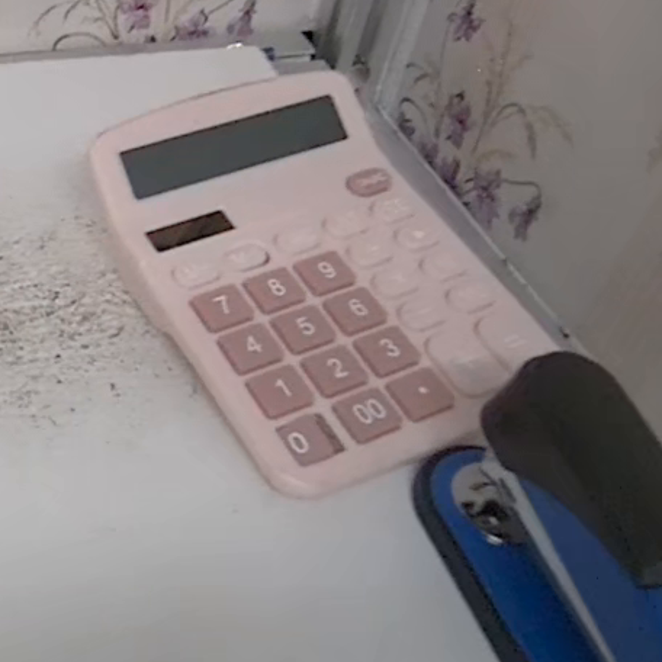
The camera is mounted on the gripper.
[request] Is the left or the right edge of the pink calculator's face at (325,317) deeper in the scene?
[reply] right
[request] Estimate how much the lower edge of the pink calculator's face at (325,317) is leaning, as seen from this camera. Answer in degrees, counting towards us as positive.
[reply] 43
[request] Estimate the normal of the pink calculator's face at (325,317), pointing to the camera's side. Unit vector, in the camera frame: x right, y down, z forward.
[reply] x=0.33, y=-0.63, z=-0.70
